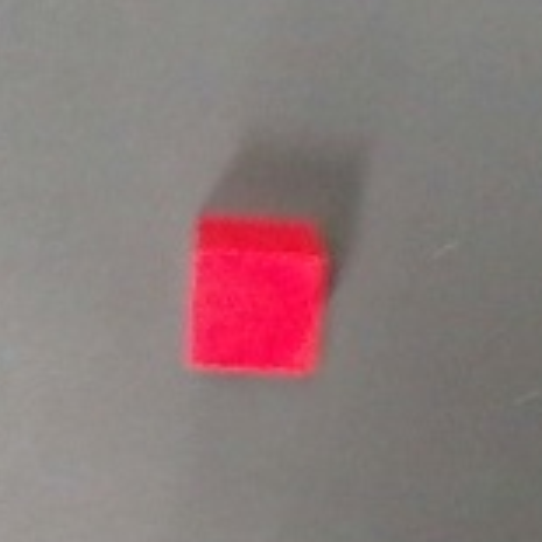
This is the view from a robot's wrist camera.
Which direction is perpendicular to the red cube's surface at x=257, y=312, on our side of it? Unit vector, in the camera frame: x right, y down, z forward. (-0.01, 0.29, -0.96)
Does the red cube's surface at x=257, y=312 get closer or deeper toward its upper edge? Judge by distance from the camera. Closer
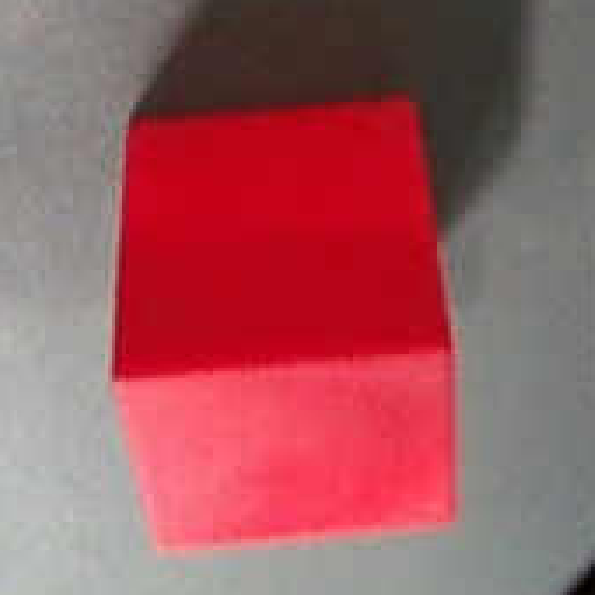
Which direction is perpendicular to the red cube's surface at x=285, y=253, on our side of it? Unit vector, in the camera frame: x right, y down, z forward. (-0.08, -0.58, -0.81)
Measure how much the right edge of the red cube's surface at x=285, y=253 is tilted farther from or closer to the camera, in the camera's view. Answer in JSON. {"direction": "closer", "degrees": 6}
